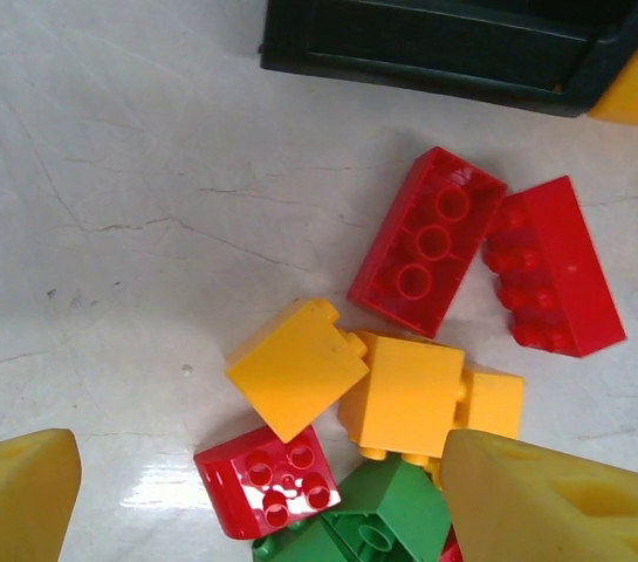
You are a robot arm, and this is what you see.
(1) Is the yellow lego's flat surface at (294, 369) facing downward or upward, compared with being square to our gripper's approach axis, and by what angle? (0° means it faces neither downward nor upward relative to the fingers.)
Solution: up by 27 degrees
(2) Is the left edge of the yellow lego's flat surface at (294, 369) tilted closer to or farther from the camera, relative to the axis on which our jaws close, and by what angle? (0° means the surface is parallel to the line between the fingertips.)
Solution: closer by 4 degrees
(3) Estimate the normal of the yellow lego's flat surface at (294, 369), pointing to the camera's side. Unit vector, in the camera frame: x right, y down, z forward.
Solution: x=0.20, y=-0.03, z=-0.98
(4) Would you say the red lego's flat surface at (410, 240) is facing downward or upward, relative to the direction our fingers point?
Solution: up
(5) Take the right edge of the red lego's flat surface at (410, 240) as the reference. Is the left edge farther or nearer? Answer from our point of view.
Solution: nearer
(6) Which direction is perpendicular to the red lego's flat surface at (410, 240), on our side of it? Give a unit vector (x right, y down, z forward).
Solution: x=0.19, y=-0.05, z=-0.98
